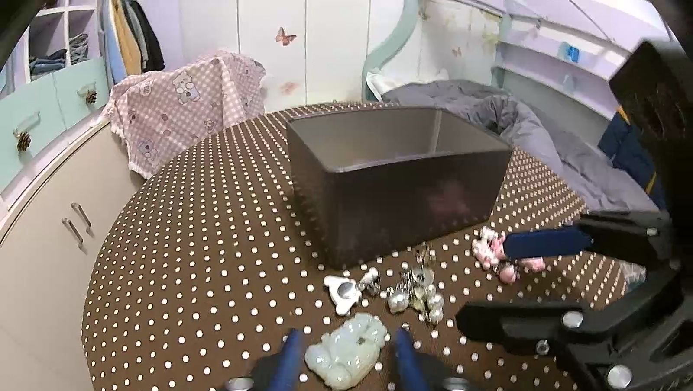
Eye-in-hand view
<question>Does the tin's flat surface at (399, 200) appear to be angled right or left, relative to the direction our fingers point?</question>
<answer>right</answer>
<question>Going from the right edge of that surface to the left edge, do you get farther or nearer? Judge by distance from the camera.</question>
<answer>nearer</answer>
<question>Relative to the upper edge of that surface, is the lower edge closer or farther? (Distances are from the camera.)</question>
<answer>farther</answer>
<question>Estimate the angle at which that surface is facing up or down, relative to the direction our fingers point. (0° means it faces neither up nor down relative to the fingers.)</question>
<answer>down by 33°</answer>
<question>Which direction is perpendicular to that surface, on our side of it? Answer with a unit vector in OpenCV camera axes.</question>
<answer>x=0.40, y=0.51, z=-0.77</answer>
